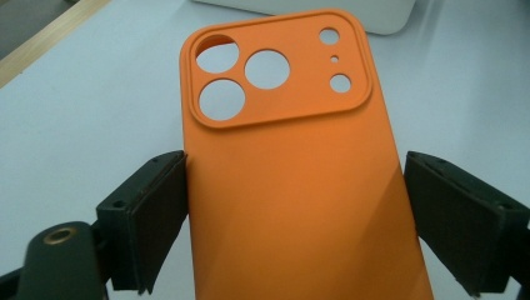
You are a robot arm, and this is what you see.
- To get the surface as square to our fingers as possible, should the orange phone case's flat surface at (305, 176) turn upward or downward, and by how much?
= turn it down by 31°
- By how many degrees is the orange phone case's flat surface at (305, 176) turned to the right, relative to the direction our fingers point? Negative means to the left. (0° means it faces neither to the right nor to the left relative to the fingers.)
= -3
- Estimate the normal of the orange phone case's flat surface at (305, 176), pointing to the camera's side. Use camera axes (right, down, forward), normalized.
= [-0.05, -0.23, -0.97]
